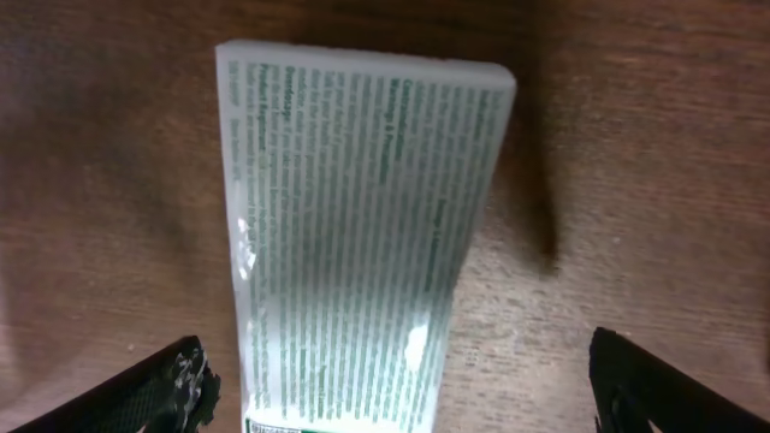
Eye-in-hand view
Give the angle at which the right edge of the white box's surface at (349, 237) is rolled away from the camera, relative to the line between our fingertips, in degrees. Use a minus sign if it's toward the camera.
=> -2
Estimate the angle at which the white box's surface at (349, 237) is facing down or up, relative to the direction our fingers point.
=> Up by 3°.
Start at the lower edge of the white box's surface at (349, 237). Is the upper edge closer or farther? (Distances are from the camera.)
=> Closer.
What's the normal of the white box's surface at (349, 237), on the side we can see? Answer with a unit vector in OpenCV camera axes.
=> [-0.03, 0.37, -0.93]
